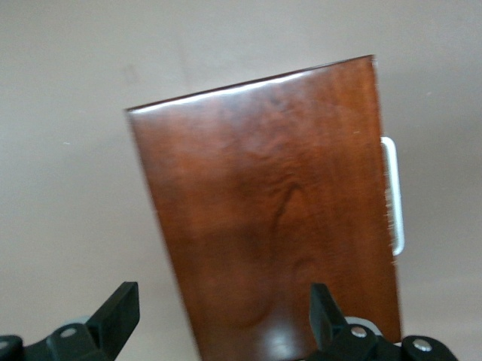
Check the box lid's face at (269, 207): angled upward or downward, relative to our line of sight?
down
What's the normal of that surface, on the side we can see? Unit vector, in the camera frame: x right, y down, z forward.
x=-0.02, y=0.21, z=-0.98
